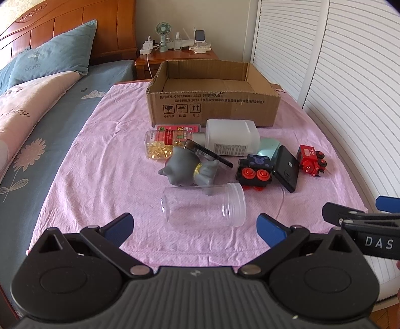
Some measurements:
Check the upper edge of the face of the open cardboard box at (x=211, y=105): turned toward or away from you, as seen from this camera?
Toward me.
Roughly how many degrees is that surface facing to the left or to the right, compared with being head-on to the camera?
6 degrees to the right.
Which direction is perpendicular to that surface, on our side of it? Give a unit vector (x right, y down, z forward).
[0.05, 0.72, -0.69]
